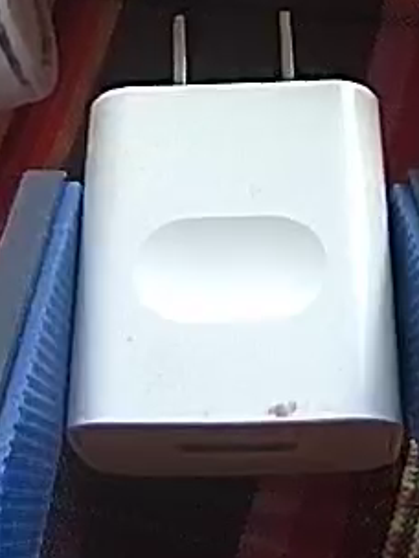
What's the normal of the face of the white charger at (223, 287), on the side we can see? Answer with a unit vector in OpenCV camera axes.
x=-0.10, y=-0.37, z=-0.92
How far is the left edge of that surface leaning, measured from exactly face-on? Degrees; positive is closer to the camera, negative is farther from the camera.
-5
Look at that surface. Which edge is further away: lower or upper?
the upper edge
